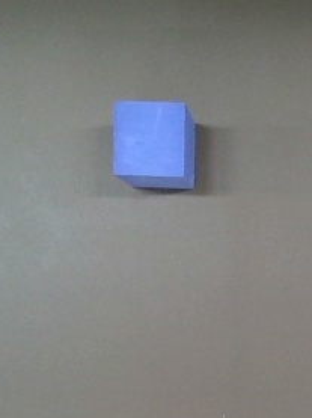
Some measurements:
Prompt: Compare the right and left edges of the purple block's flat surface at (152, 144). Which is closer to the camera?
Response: The right edge.

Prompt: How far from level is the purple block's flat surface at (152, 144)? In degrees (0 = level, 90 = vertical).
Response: 3 deg.

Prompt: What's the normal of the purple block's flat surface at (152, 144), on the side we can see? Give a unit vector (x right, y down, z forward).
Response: [-0.16, -0.07, -0.98]

